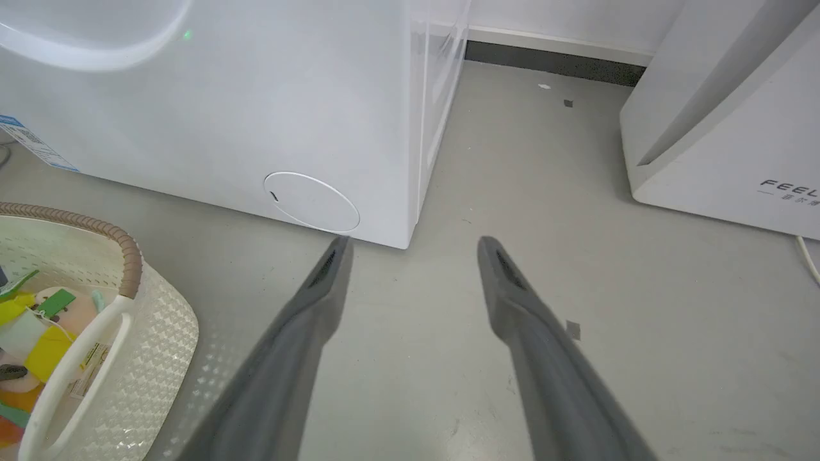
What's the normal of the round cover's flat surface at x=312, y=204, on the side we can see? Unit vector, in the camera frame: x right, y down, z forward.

[-0.25, 0.83, -0.50]

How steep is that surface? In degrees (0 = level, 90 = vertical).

87 degrees

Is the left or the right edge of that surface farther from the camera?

The left edge

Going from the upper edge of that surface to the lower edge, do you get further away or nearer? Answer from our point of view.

Further away

